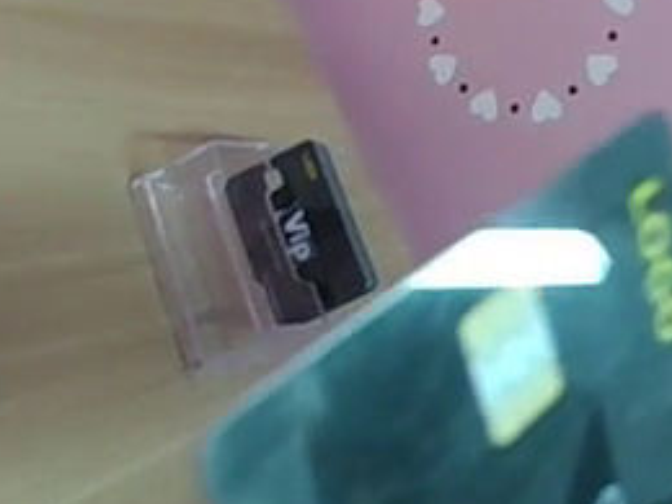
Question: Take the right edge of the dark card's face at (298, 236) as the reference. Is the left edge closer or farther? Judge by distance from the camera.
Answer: farther

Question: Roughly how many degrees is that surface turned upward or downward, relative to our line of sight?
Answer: 16 deg up

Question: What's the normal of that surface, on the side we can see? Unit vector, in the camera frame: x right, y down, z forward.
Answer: (-0.15, -0.25, -0.96)

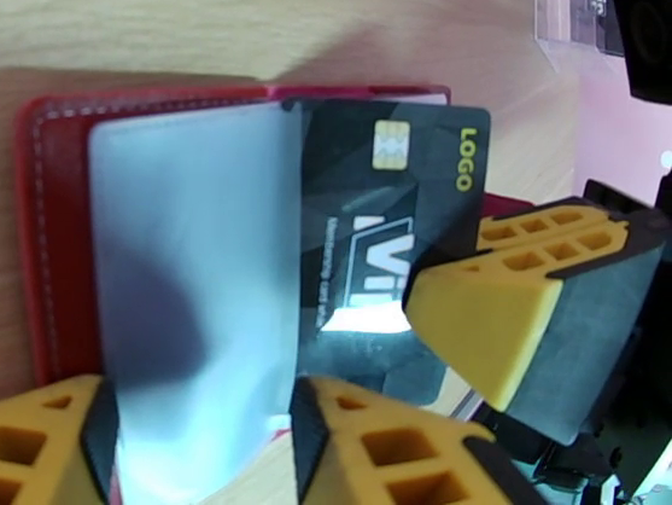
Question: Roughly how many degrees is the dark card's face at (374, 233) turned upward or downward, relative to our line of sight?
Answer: 19 deg down

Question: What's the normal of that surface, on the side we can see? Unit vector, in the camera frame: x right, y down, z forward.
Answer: (0.12, 0.35, -0.93)

